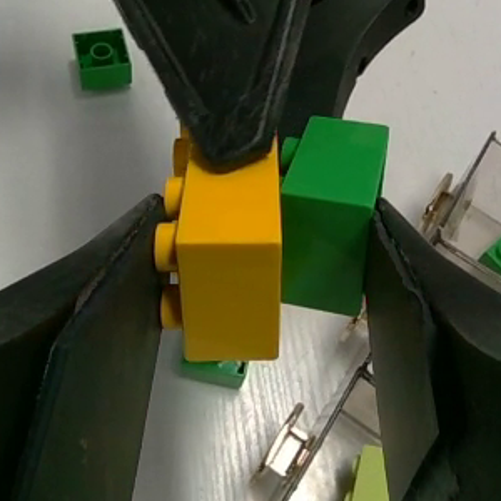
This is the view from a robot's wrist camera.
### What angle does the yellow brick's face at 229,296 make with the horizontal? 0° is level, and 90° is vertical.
69 deg

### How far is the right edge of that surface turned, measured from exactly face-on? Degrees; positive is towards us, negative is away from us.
1

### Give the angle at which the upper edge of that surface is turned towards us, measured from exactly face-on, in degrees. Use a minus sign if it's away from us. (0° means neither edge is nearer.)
47

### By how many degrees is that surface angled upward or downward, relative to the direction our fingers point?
17 deg upward

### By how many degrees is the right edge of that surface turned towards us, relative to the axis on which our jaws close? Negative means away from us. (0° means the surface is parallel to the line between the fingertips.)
-4

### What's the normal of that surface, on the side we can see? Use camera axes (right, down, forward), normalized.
(0.01, 0.69, -0.73)

